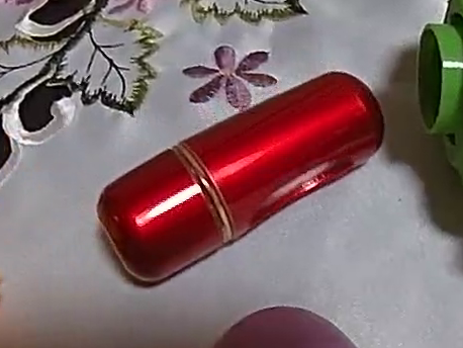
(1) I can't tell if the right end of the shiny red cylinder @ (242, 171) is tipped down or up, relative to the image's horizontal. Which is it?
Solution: up
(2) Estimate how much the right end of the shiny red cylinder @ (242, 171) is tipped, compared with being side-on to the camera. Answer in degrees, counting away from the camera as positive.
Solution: 17
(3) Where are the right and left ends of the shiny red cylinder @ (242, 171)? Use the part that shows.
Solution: (375, 98) and (113, 250)
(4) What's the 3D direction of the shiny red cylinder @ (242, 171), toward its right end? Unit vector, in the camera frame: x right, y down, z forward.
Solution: x=0.83, y=-0.49, z=0.26
